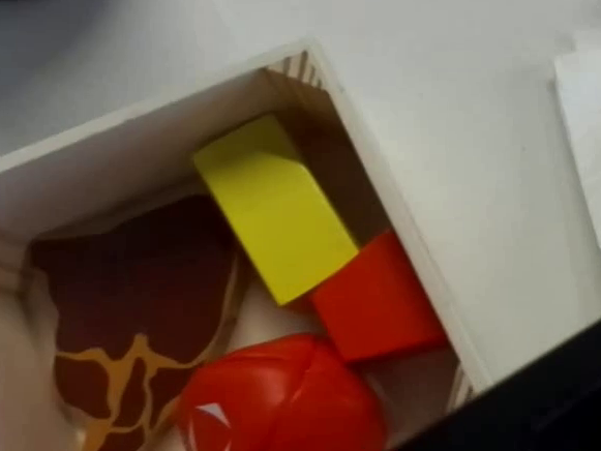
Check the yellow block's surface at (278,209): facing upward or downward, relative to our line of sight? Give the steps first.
Normal (right, down, forward): (-0.27, -0.19, -0.94)
Result: upward
